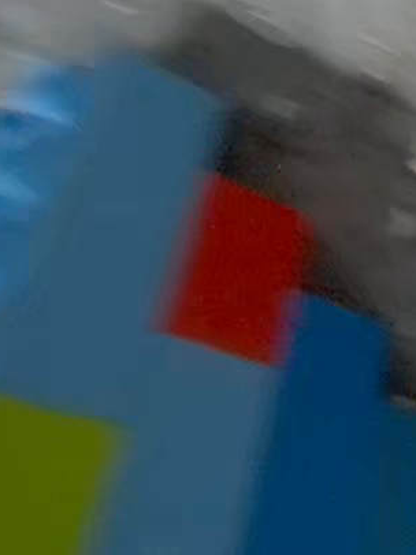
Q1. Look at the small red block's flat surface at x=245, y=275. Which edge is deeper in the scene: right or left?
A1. Right

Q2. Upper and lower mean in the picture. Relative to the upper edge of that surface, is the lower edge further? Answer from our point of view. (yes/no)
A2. No

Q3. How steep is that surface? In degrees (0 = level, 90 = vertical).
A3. 90 deg

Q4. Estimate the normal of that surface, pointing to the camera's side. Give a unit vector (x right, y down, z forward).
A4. [0.55, -0.43, -0.72]

